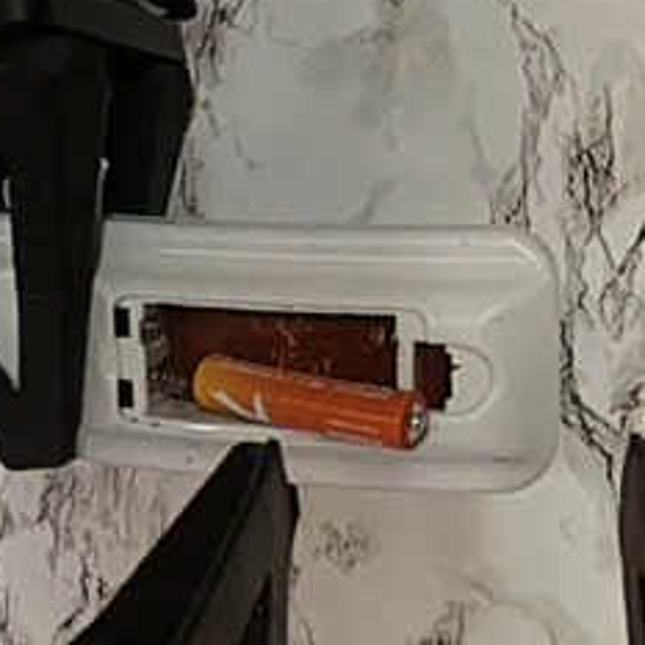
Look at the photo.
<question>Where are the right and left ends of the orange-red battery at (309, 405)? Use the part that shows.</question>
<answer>(426, 427) and (194, 378)</answer>
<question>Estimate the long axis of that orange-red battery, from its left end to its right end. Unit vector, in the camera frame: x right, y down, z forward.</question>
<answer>[0.90, 0.15, -0.40]</answer>
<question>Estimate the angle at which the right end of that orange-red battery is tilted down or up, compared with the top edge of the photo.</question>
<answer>12 deg down</answer>
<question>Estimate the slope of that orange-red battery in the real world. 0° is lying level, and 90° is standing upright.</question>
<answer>1 deg</answer>
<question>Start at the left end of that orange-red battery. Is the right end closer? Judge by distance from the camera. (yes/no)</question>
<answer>Yes</answer>
